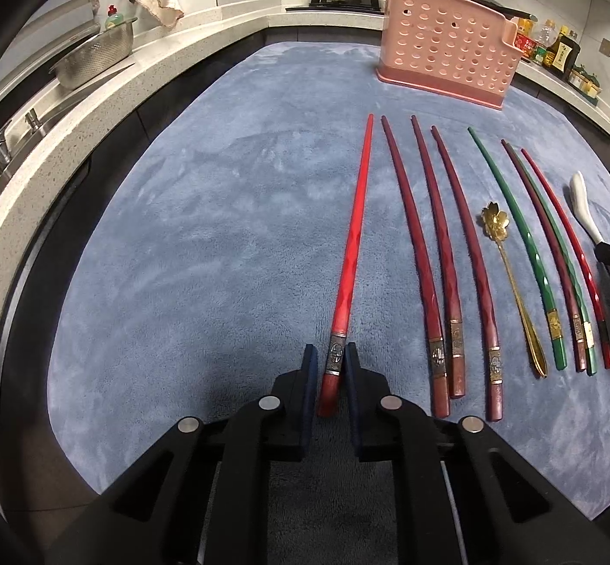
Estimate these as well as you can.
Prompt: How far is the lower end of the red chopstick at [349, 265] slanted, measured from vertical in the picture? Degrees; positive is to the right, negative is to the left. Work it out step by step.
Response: Ends: lower [324, 417]; upper [371, 113]
Result: -9

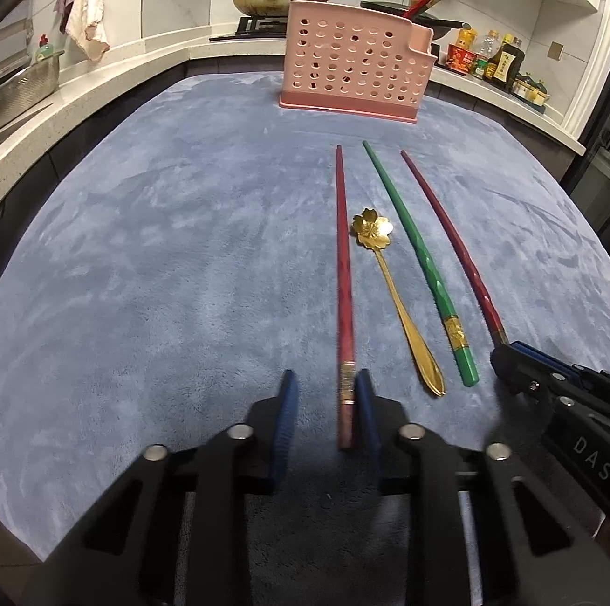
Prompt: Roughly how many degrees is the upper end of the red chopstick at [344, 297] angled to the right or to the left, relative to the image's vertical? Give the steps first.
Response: Ends: upper [339, 145]; lower [346, 448]
Result: left by 1°

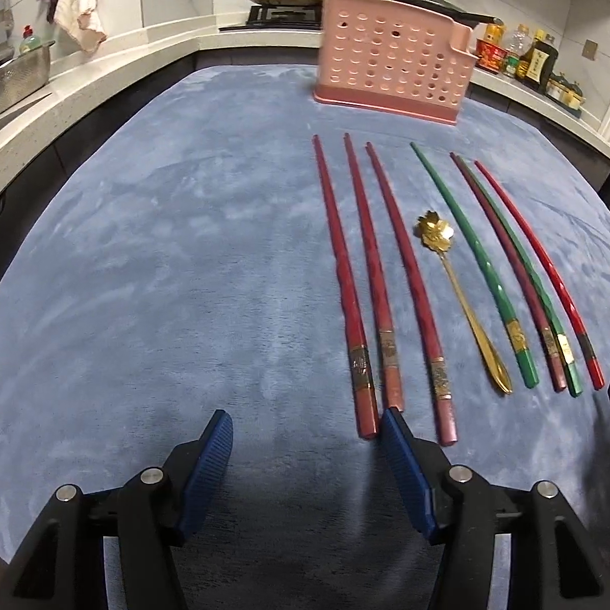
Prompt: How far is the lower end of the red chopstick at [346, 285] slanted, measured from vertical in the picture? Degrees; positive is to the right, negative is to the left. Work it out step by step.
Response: Ends: lower [370, 438]; upper [314, 135]
Result: 10

